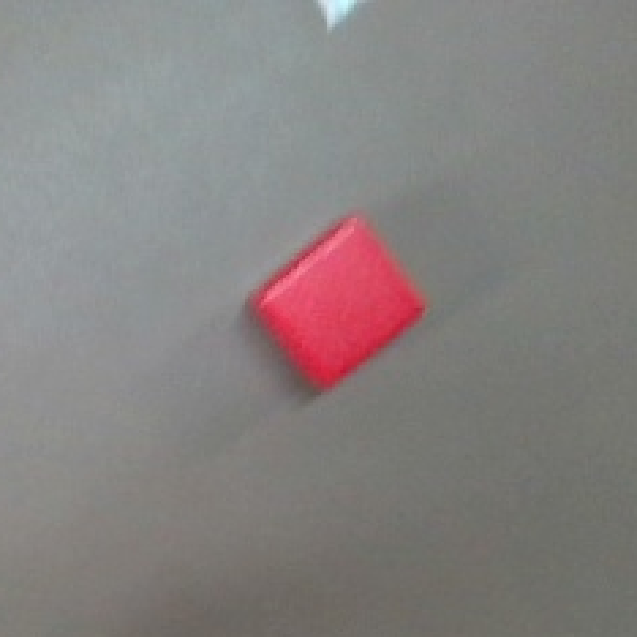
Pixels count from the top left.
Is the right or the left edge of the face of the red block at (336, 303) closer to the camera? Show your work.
Normal (right, down, forward): [0.15, 0.06, -0.99]
Result: the left edge
